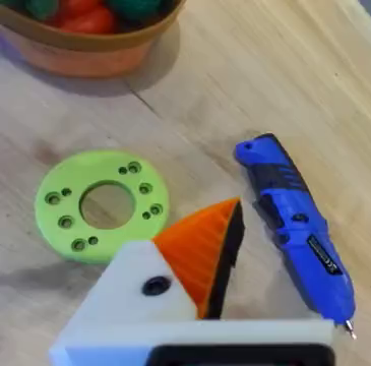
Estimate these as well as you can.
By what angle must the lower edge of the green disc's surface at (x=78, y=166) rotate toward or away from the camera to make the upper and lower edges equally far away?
Turn it 12 degrees away from the camera
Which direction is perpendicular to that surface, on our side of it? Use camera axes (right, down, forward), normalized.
(0.22, -0.18, -0.96)
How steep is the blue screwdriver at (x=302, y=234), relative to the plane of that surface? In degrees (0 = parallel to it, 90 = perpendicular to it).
0 degrees
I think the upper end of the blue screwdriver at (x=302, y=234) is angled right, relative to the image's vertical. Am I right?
No
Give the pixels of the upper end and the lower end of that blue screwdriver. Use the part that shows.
(x=256, y=135) and (x=351, y=339)
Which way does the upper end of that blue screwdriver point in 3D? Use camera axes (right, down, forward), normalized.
(-0.41, -0.91, 0.07)
